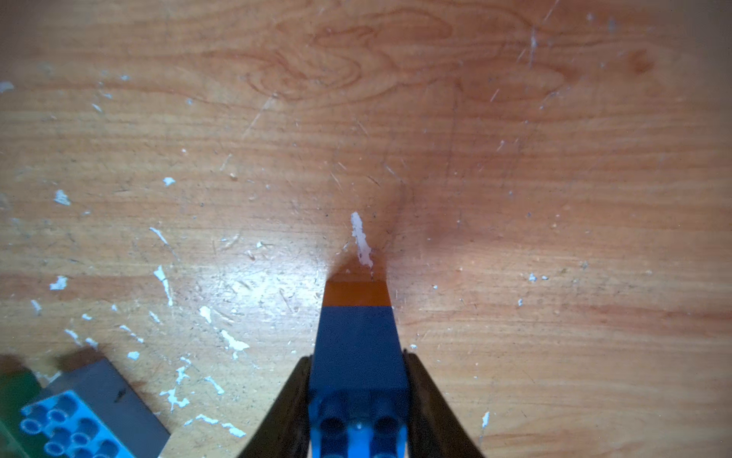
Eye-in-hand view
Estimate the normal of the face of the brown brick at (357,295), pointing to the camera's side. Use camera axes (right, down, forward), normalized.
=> [0.04, -0.92, -0.40]
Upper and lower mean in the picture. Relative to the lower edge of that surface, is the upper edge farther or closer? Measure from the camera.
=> farther
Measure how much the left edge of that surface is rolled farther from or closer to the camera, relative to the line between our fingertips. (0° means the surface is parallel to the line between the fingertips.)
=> 1° closer to the camera
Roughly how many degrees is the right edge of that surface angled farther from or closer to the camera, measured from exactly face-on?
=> 2° farther from the camera
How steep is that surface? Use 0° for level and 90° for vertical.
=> 86°
